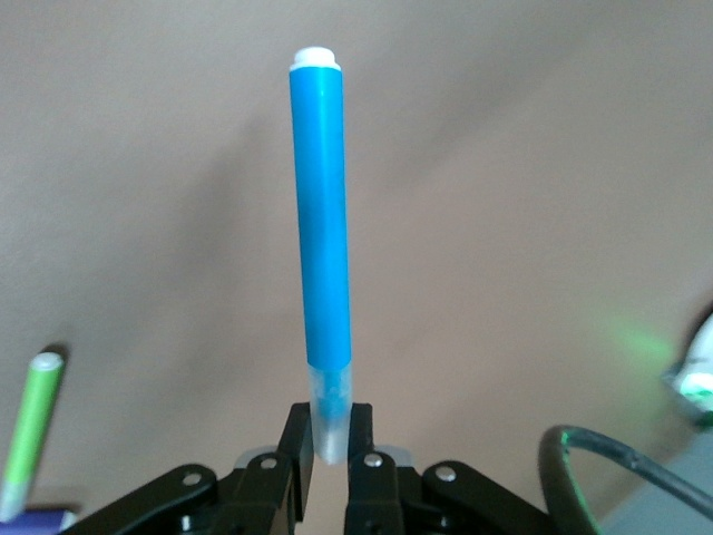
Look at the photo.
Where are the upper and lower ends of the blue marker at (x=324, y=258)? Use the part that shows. (x=316, y=47) and (x=332, y=463)
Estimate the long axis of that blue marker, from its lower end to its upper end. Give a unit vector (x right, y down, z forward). [-0.02, -0.96, -0.29]
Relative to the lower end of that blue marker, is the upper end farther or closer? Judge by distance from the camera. closer
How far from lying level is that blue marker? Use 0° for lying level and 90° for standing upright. 7 degrees
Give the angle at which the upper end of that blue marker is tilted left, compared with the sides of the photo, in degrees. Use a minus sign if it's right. 2
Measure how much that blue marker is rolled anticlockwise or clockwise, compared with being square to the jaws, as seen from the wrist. 0 degrees
